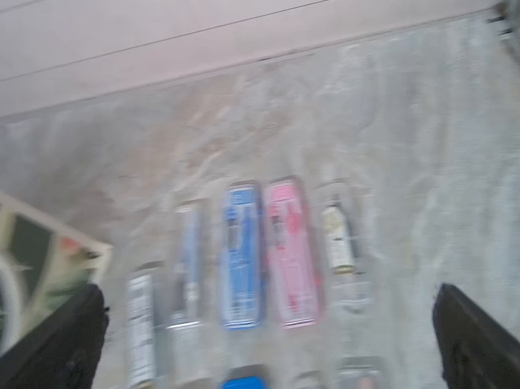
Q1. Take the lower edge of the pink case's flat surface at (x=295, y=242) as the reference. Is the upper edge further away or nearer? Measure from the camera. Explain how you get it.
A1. Normal (right, down, forward): (-0.31, -0.33, -0.89)
Result: Further away

